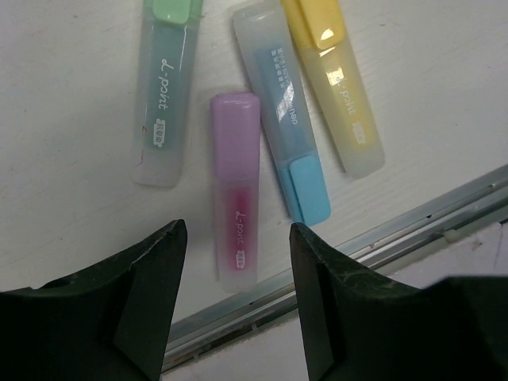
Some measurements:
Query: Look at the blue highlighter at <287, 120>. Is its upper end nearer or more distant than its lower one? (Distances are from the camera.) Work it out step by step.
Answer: Ends: upper <256, 3>; lower <313, 225>
Axis, lower to upper (right, down, forward): (-0.29, -0.88, -0.37)
Result: Nearer.
